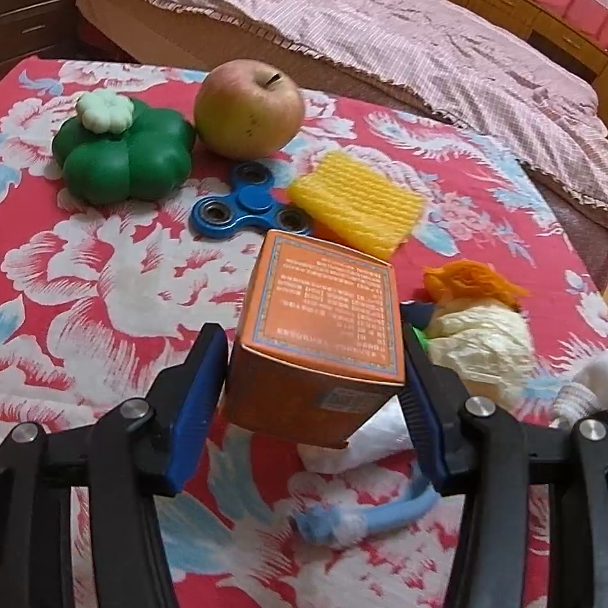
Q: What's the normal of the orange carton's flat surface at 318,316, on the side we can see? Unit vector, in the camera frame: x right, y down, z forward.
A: x=0.25, y=-0.56, z=-0.79
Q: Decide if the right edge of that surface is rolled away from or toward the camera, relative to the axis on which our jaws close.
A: away from the camera
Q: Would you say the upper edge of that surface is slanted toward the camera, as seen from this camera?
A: no
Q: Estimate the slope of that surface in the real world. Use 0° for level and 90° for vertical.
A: 2 degrees
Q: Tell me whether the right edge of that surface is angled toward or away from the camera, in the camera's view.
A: away from the camera
